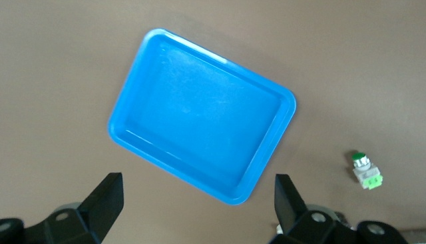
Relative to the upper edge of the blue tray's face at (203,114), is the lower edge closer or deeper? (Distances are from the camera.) Deeper
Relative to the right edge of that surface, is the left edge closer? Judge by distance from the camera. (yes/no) No
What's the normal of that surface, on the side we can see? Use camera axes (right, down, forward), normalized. [-0.15, 0.20, -0.97]
